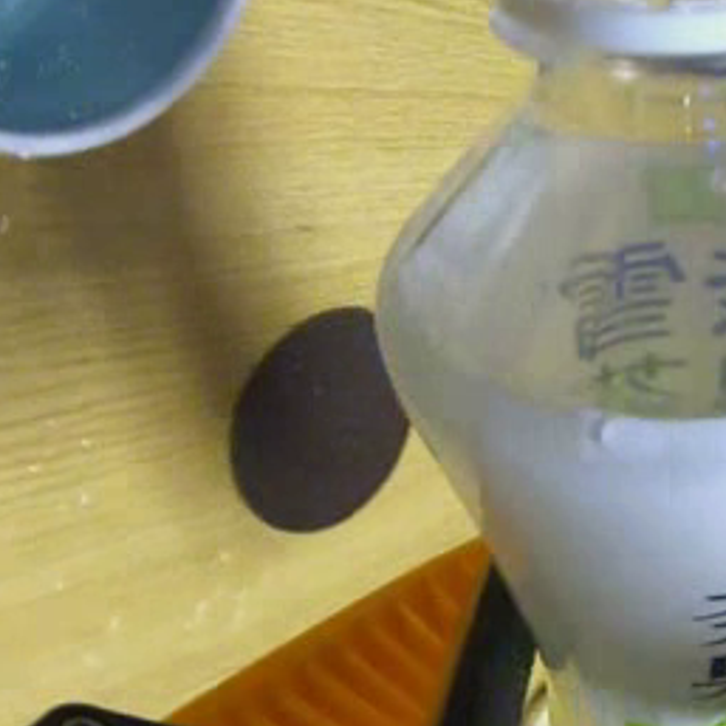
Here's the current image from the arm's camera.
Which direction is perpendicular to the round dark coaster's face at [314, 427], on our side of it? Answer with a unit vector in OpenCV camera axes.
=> [0.72, 0.26, -0.64]
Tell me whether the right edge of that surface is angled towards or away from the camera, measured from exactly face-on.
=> Away
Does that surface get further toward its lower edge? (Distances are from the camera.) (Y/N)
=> Y
